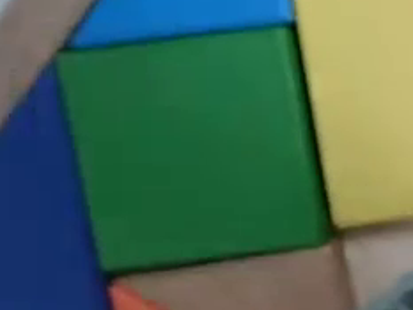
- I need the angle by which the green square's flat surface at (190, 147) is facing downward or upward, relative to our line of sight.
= 12 degrees downward
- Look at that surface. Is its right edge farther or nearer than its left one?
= nearer
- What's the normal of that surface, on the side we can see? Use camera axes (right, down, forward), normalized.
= x=-0.37, y=0.20, z=-0.91
